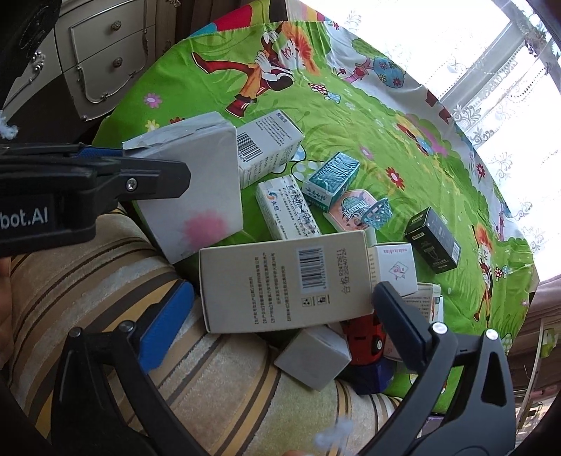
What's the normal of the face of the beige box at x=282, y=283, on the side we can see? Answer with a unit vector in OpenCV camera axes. [-0.09, -0.12, -0.99]
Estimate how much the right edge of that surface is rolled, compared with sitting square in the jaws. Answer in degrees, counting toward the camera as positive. 4
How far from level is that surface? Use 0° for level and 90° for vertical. 26 deg.
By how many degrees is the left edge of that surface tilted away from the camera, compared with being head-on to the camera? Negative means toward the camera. 5
